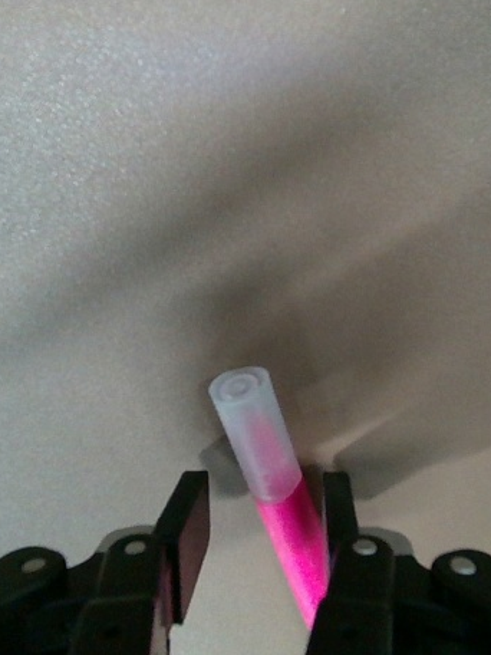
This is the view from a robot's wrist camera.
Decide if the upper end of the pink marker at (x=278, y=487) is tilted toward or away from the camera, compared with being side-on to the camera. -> Toward the camera.
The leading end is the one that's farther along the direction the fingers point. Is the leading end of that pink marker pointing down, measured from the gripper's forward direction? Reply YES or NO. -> YES
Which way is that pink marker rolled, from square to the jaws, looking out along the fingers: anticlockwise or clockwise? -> Anticlockwise.
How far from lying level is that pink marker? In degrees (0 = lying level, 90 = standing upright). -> 3 degrees.
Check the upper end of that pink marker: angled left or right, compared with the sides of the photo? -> Left.
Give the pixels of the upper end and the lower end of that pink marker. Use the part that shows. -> (x=237, y=368) and (x=324, y=620)
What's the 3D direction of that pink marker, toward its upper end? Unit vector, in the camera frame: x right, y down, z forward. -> x=-0.27, y=-0.86, z=-0.44
